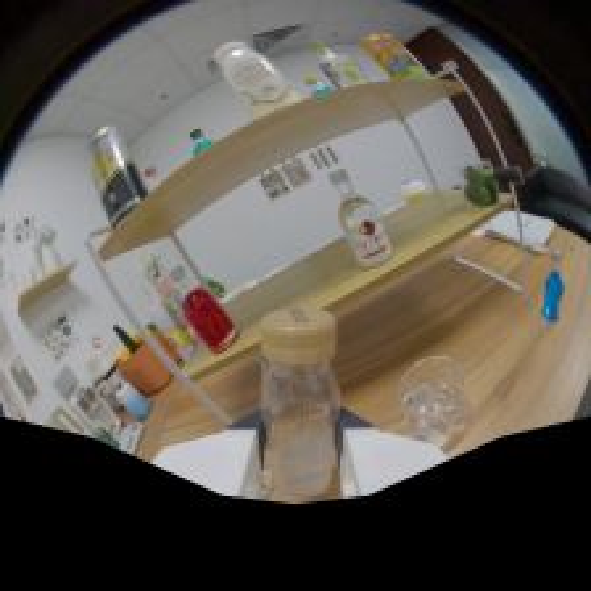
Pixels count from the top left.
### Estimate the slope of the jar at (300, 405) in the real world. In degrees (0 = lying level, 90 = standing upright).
58°.

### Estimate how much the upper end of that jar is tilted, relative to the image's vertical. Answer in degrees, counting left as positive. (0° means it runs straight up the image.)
1

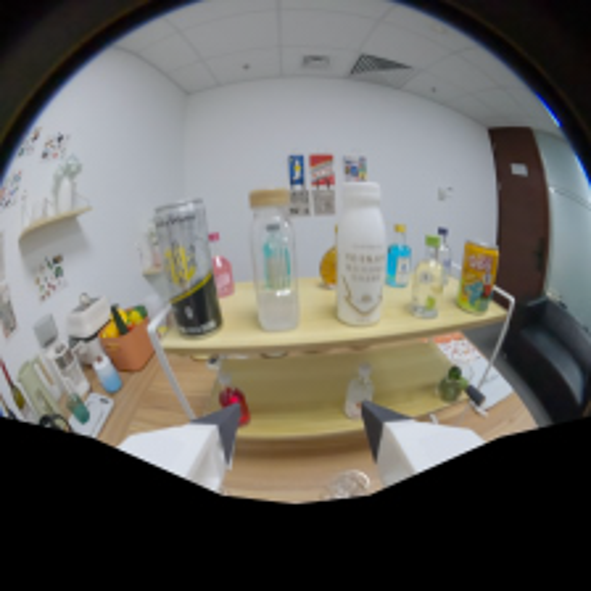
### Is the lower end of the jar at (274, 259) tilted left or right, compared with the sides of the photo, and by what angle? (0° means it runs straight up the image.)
5° right.

